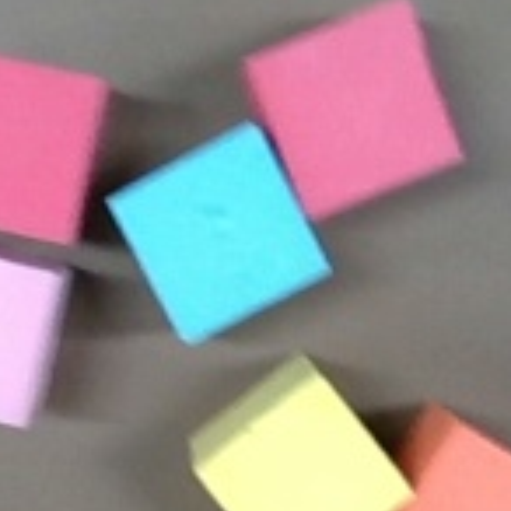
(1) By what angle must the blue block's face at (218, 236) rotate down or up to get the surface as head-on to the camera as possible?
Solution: turn it up by 3°
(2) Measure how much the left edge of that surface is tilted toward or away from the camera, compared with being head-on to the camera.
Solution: toward by 2°
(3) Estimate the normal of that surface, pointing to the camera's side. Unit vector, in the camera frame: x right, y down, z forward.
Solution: x=0.07, y=0.06, z=-1.00
